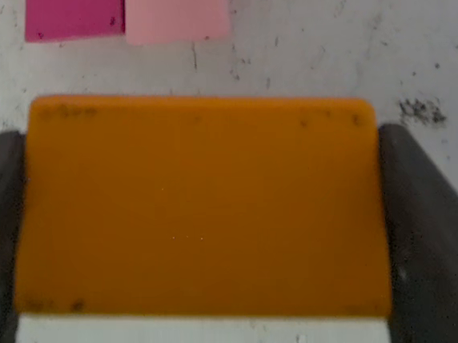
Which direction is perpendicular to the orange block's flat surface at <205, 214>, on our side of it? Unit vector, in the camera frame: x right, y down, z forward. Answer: (0.05, 0.07, -1.00)
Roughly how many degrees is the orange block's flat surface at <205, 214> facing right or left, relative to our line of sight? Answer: 0°
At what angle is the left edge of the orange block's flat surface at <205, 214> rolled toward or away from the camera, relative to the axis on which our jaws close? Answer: 1° away
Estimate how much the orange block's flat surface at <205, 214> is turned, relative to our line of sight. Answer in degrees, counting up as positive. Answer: -7
